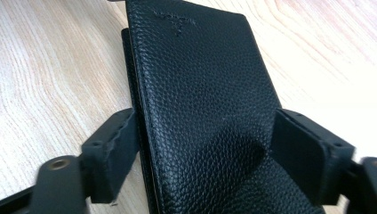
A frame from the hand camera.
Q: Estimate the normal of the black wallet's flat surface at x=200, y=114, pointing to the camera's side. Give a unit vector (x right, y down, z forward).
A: [0.28, -0.35, -0.90]
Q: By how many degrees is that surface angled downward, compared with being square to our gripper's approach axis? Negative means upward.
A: -39
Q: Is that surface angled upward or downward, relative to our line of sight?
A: up
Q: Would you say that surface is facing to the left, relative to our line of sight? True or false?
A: false
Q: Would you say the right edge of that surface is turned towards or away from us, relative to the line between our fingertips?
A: away
